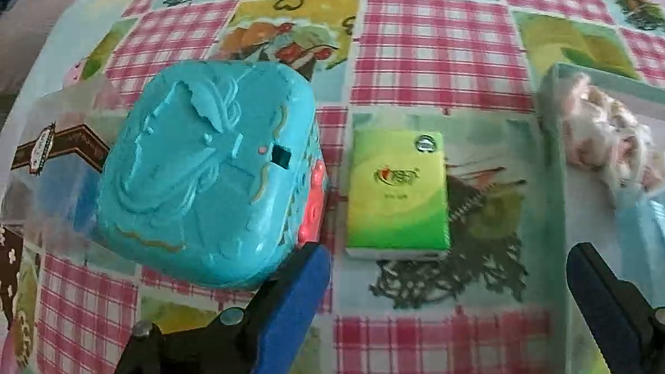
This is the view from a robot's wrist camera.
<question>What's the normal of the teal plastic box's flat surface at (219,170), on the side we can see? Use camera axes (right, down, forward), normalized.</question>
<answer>x=-0.05, y=-0.40, z=-0.91</answer>
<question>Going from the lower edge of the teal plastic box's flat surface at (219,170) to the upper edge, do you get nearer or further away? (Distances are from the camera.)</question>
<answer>Further away</answer>
